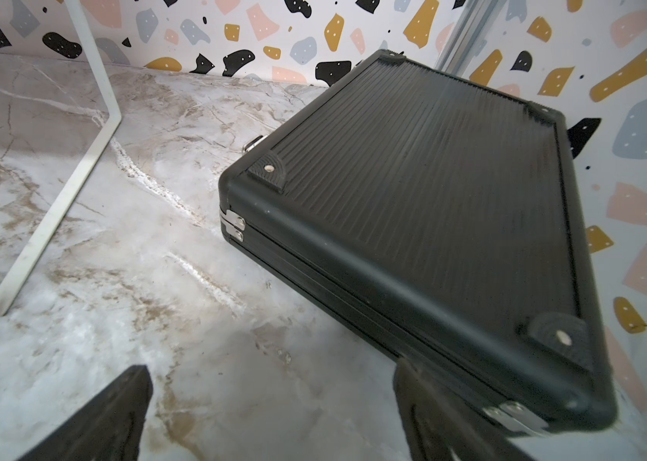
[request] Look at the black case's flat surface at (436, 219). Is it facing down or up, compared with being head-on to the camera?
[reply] Up.
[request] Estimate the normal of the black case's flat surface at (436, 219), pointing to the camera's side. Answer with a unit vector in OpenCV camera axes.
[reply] x=0.24, y=-0.62, z=-0.75
